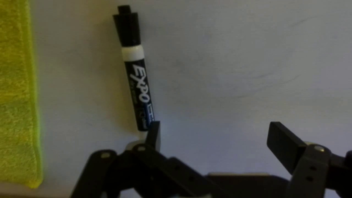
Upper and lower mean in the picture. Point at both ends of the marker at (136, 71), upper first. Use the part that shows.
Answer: (122, 5) and (147, 130)
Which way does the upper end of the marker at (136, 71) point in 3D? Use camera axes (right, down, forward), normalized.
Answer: x=-0.11, y=-0.91, z=-0.41
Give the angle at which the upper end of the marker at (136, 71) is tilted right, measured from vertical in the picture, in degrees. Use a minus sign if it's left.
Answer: -11
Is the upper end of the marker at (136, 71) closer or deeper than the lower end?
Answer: Closer
